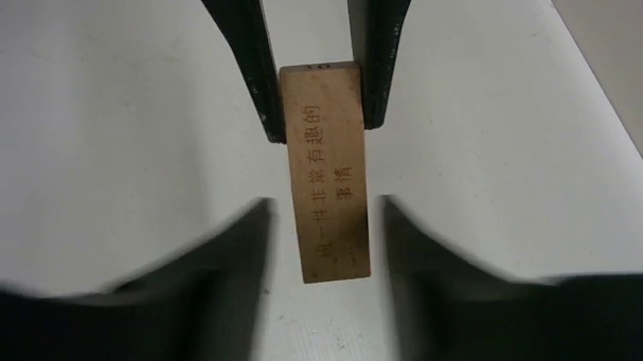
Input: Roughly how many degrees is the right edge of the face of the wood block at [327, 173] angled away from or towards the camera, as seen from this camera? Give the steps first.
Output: Normal (right, down, forward): (0.05, 0.42, -0.91)
Result: away from the camera by 4 degrees
